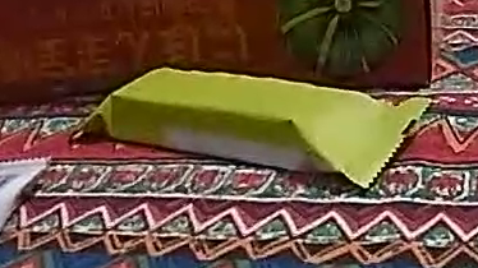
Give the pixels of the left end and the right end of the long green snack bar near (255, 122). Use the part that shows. (87, 97) and (422, 151)
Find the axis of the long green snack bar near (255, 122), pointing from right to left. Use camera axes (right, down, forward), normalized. [-0.81, -0.14, 0.57]
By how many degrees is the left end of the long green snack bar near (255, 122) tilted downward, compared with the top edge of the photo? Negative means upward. -9
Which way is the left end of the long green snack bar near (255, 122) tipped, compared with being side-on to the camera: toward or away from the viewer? Away from the viewer
